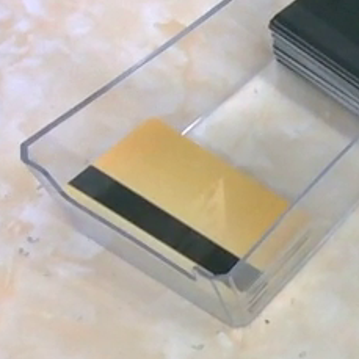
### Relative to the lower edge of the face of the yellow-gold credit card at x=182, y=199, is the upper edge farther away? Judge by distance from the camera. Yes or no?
Yes

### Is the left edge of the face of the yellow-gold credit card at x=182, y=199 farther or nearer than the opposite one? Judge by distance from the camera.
Farther

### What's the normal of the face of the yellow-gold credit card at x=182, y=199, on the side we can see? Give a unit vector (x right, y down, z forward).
(-0.15, -0.51, -0.85)

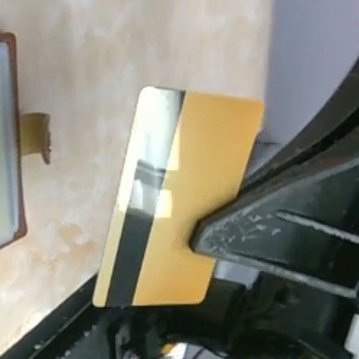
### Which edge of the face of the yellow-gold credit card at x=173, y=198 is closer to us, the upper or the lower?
Upper

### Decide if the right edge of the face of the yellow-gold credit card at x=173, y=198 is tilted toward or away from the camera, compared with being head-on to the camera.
Away

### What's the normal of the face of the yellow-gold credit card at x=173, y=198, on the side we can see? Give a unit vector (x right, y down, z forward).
(0.52, 0.34, -0.79)

